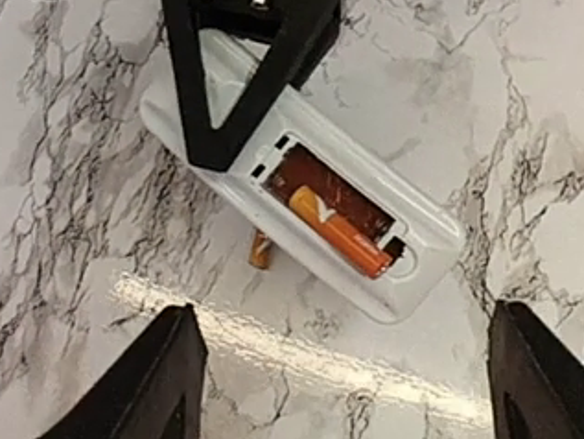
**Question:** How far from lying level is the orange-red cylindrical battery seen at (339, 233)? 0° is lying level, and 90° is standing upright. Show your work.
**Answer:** Ends: right (384, 272); left (295, 193)
Axis, left to right (right, down, forward): [0.72, 0.67, -0.17]
Up: [-0.16, -0.31, -0.94]
Result: 9 degrees

